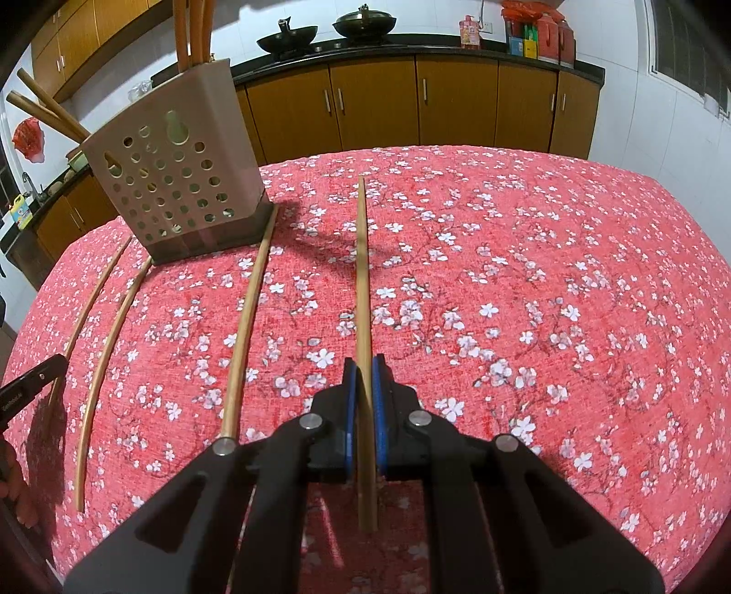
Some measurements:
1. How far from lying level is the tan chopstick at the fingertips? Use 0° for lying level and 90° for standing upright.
0 degrees
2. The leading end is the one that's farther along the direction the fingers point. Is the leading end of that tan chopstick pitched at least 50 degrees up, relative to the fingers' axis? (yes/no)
no
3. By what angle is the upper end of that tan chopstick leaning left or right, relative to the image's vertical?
1 degree left
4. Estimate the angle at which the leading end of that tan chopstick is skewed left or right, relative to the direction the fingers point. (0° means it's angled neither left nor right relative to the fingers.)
1 degree left
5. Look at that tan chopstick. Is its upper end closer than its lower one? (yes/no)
no
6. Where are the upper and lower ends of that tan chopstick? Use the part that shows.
column 361, row 175 and column 368, row 532
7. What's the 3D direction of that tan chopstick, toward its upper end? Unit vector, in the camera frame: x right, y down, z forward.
[-0.02, -0.76, 0.65]
